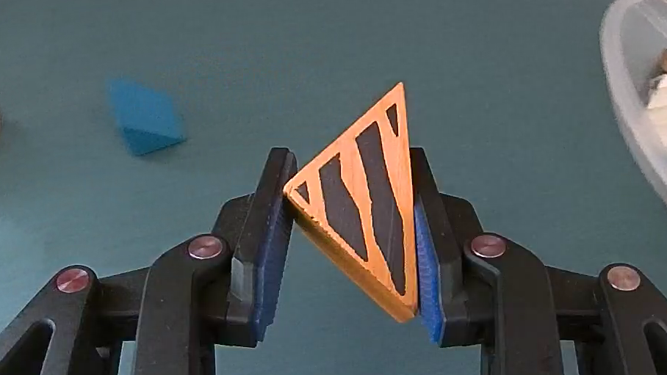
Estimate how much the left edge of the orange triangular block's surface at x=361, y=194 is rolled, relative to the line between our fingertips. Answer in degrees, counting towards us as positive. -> 0
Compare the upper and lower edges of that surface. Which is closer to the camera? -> Lower.
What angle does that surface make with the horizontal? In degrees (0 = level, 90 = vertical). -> 8 degrees.
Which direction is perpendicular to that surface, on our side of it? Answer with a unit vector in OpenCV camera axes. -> (-0.01, -0.37, -0.93)
